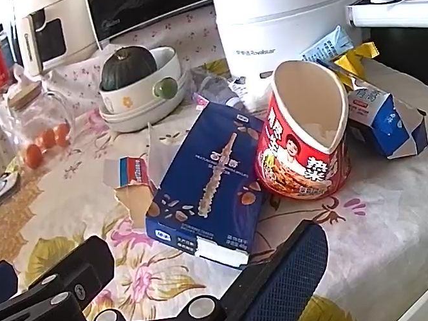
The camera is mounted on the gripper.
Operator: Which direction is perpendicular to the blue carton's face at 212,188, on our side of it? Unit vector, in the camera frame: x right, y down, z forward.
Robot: (0.15, -0.74, -0.65)
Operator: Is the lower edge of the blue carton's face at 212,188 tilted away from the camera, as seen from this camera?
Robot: nope
